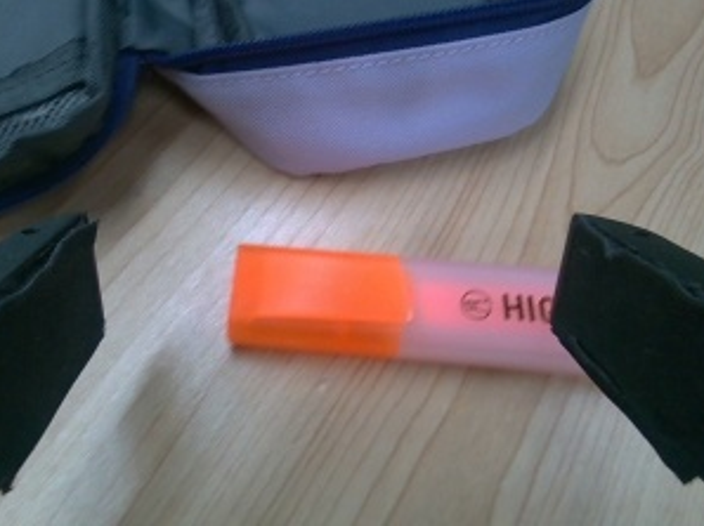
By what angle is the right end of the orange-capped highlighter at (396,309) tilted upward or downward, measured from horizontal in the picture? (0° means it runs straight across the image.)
6 degrees downward

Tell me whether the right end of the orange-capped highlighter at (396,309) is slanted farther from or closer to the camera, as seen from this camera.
farther from the camera

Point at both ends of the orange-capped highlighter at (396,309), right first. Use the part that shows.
(582,328) and (232,293)

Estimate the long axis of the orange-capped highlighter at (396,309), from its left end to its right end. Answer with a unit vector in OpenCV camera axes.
[0.98, 0.10, 0.15]

